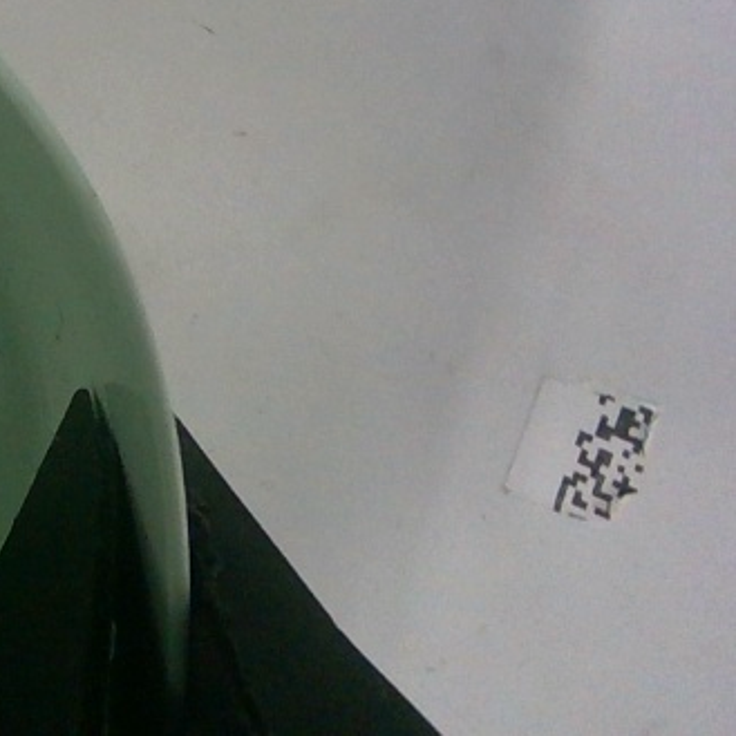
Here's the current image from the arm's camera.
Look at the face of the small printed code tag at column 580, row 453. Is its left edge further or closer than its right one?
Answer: closer
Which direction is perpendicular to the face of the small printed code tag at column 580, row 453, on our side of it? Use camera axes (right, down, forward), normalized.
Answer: [0.40, 0.06, -0.92]
